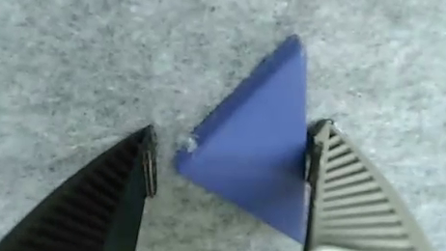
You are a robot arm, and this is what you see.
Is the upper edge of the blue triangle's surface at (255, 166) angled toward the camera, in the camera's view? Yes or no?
Yes

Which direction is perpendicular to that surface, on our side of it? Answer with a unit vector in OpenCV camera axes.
[0.05, 0.64, -0.77]

